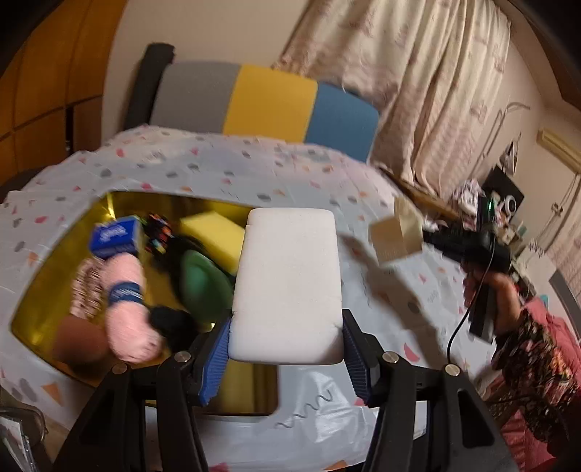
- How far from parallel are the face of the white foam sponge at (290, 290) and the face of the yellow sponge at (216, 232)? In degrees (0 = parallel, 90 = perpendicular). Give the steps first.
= Normal (right, down, forward): x=0.00, y=-0.60, z=-0.80
Other normal: x=0.34, y=-0.82, z=-0.46
Result: 31 degrees
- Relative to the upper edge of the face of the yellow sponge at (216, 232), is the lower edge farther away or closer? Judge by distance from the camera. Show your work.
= Normal (right, down, forward): x=0.34, y=-0.82, z=-0.46
Result: closer
